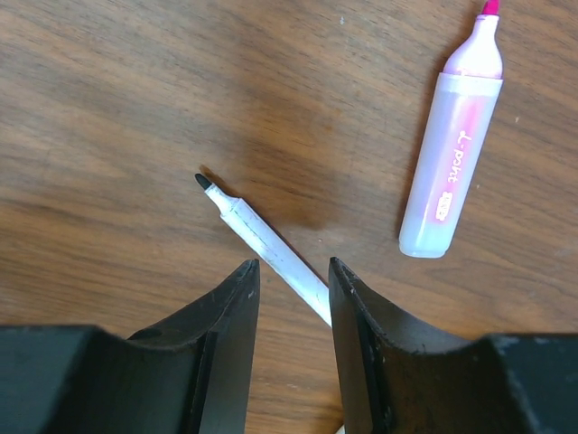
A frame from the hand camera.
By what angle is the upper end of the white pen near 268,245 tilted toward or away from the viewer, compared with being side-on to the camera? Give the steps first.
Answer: Ends: upper 197,173; lower 338,316
Axis, lower to upper (right, down, forward): x=-0.62, y=-0.69, z=-0.37
Result: 25 degrees toward the viewer
